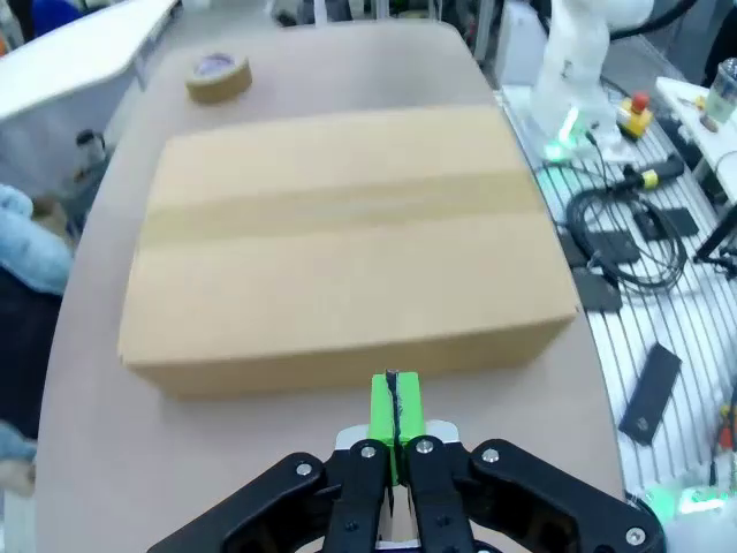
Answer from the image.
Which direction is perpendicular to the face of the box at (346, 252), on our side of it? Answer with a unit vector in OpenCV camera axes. (-0.02, -0.51, -0.86)
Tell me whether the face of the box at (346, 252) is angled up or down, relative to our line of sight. Up.
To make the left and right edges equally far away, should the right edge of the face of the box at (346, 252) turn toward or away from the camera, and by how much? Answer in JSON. {"turn": "away", "degrees": 4}
